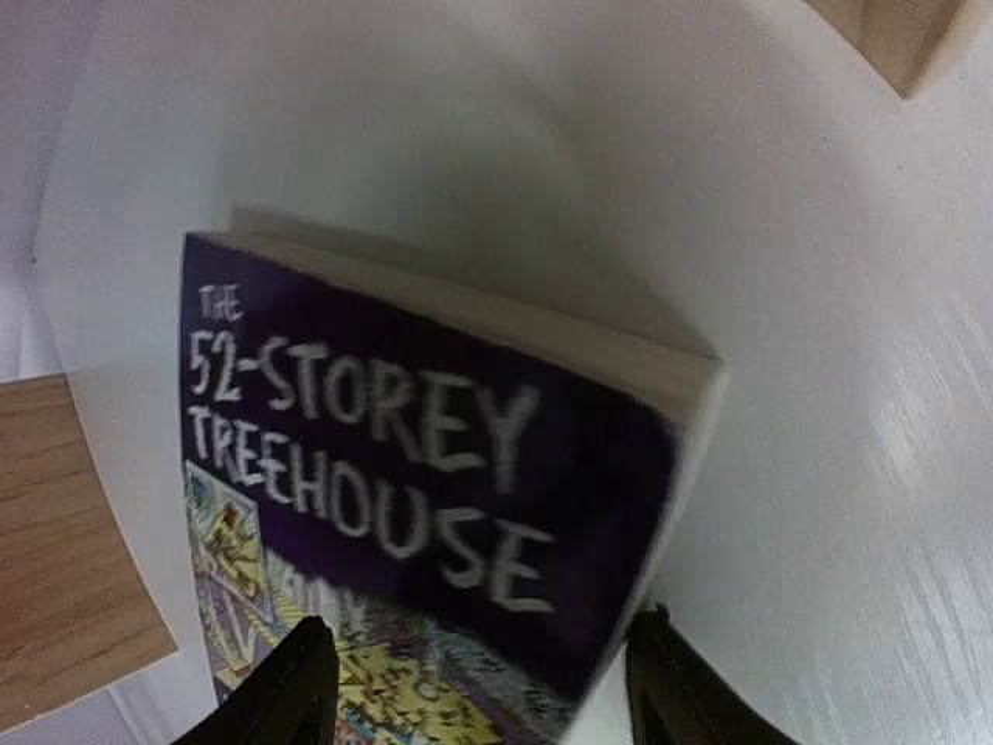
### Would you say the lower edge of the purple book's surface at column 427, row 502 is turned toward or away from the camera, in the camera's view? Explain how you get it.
Normal (right, down, forward): (-0.52, 0.16, -0.84)
Result: Away from the camera

